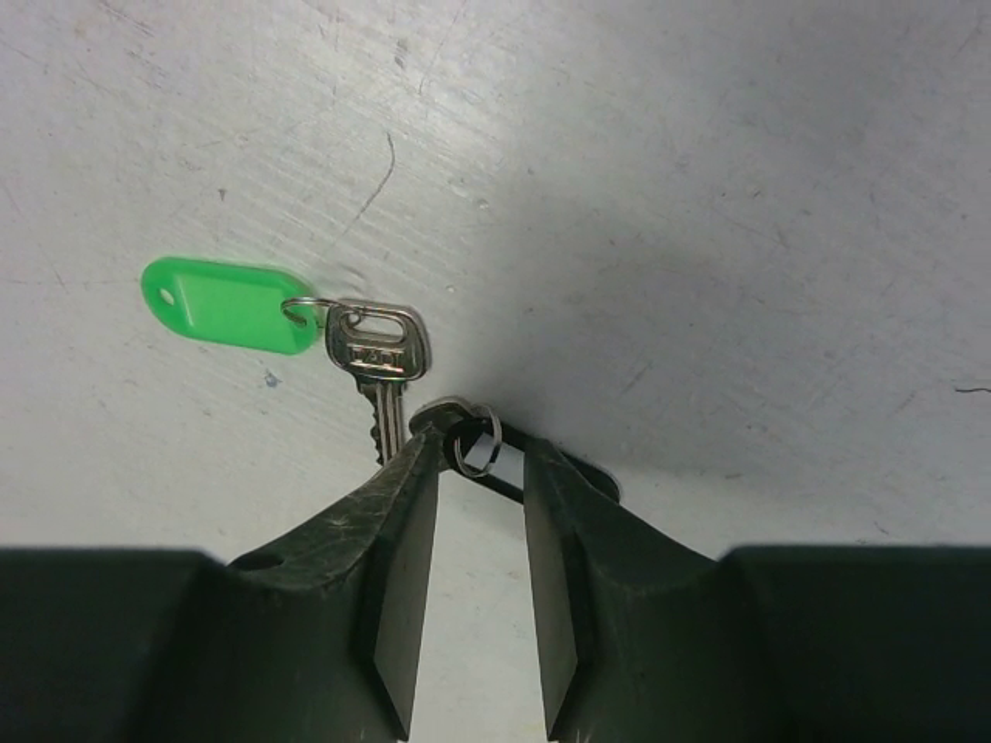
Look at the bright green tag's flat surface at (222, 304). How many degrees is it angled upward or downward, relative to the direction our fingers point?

upward by 12°

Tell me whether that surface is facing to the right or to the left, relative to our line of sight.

to the left

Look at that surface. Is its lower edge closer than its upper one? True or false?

false

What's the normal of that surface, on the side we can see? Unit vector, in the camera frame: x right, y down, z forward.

x=-0.27, y=0.58, z=-0.76

